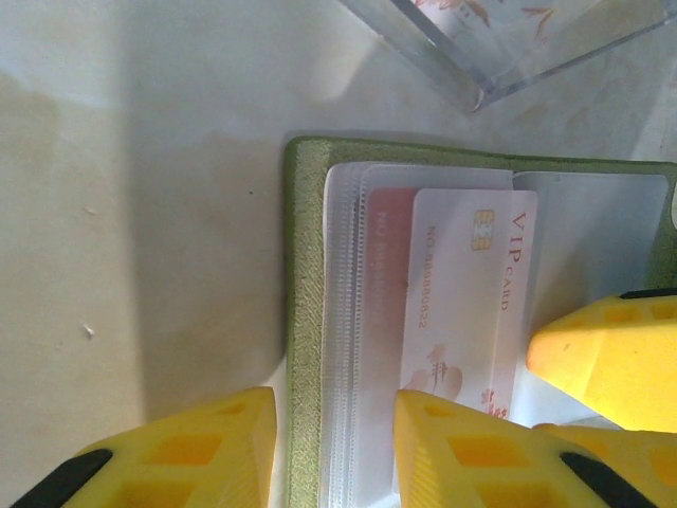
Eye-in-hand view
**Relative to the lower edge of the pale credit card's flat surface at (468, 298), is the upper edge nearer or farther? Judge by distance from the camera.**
nearer

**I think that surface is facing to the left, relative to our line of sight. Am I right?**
no

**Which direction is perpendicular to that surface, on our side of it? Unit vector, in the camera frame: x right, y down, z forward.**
[0.57, 0.18, -0.80]

